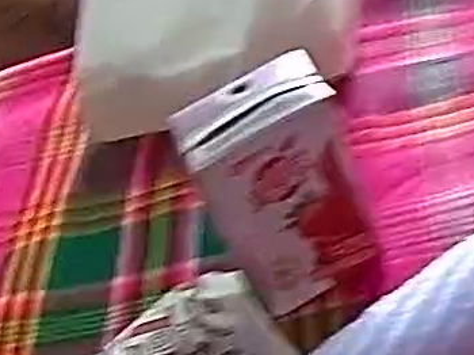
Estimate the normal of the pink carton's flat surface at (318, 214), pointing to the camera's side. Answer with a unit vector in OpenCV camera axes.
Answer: [0.27, 0.53, -0.80]
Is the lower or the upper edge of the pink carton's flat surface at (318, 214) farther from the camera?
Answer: lower
